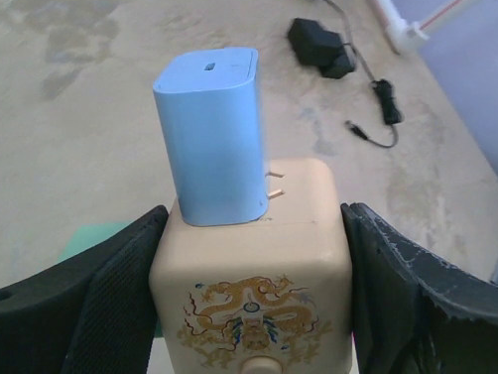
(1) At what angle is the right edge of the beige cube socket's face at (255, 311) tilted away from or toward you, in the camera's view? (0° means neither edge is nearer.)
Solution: 5° toward.
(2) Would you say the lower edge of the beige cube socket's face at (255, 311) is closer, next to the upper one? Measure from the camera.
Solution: No.
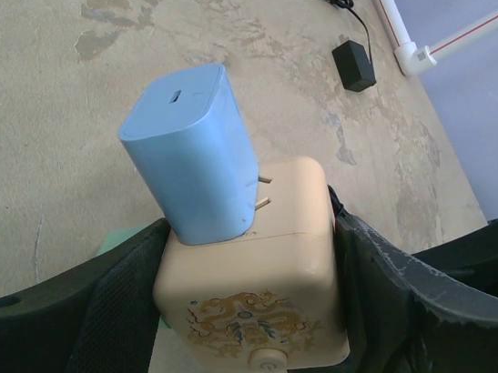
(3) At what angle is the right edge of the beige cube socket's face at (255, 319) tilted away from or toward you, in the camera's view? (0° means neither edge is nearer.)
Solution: 6° toward.
